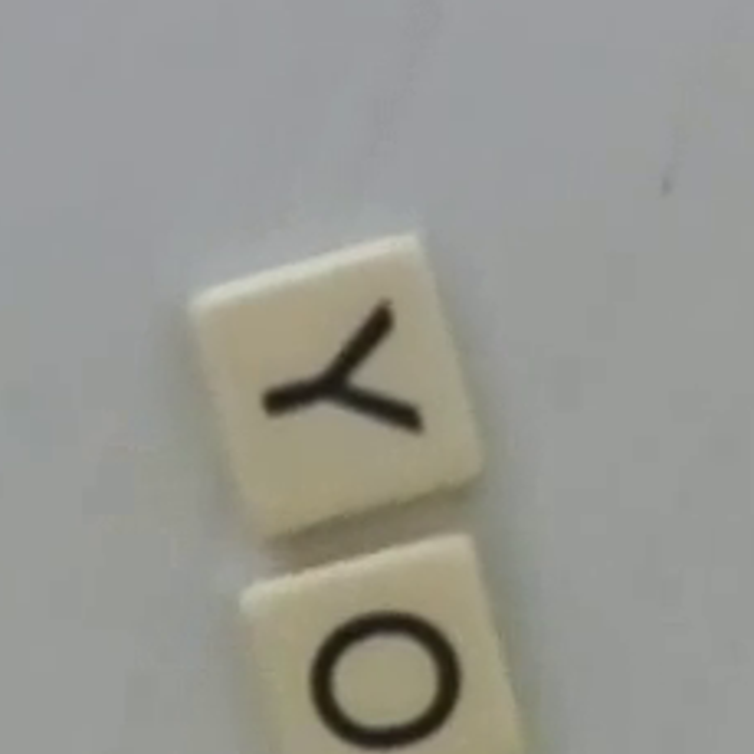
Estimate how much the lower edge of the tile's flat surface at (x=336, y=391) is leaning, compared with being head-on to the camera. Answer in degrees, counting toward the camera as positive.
-1
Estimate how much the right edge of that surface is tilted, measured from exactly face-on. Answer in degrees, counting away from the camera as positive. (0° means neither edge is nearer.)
-3
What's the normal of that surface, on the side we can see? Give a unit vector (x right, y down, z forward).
[-0.03, 0.01, -1.00]
